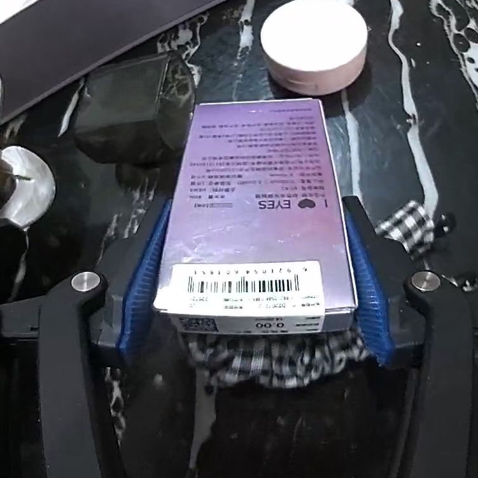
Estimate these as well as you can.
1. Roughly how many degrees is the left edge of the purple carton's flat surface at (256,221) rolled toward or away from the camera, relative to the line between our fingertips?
4° away from the camera.
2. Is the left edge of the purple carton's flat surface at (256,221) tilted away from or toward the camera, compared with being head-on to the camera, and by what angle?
5° away from the camera.
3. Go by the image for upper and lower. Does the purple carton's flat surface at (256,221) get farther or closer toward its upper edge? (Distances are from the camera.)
Farther.
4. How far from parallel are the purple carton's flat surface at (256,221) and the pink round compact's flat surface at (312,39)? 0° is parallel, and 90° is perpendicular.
21°.
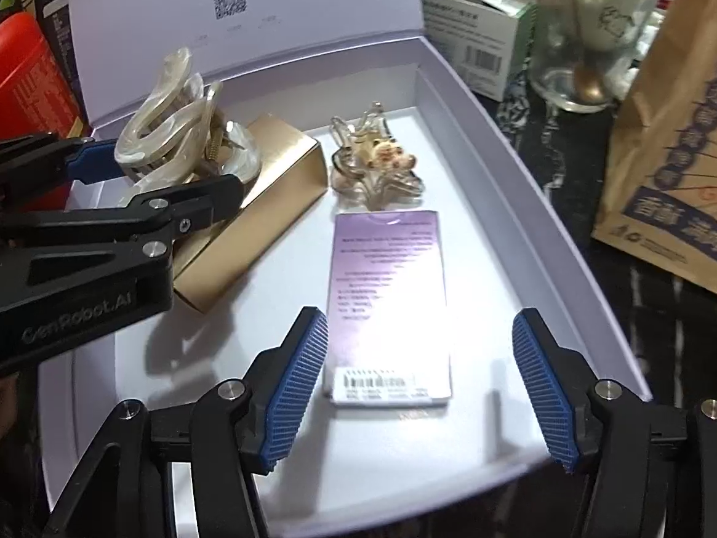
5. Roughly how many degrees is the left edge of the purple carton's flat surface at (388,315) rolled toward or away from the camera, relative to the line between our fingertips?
0°.
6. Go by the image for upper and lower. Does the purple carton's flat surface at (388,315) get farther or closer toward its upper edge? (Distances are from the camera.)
Farther.
